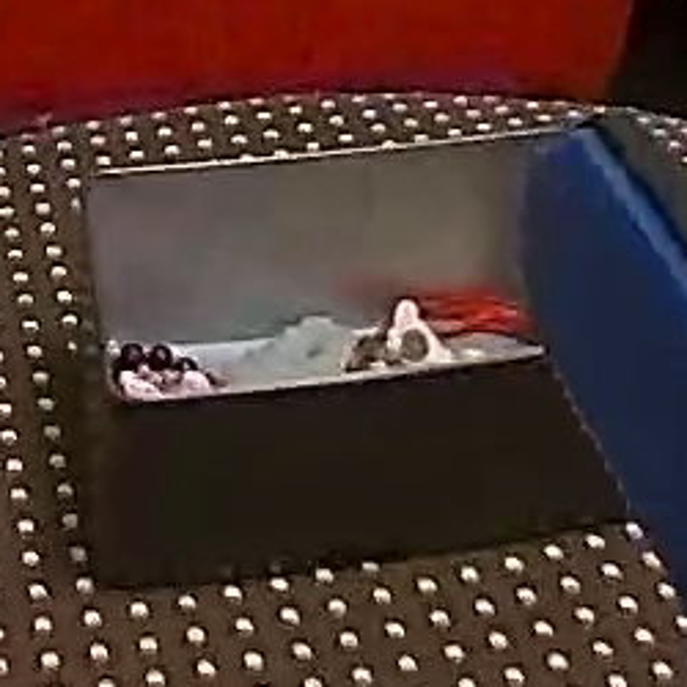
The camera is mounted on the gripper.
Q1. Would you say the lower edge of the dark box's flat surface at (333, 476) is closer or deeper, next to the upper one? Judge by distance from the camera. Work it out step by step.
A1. Normal (right, down, forward): (0.23, 0.64, -0.73)
Result: Deeper

